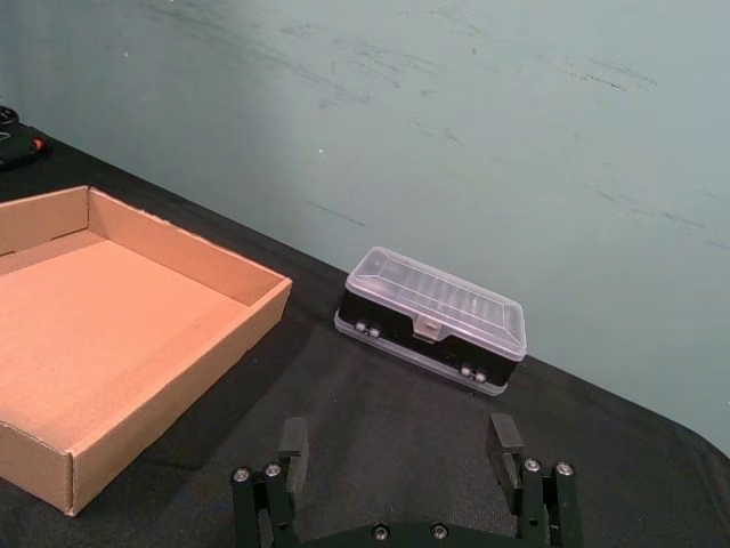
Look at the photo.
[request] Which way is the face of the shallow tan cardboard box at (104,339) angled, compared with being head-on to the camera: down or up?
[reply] up
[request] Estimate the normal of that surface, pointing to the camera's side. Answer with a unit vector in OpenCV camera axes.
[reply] x=0.31, y=-0.84, z=-0.44
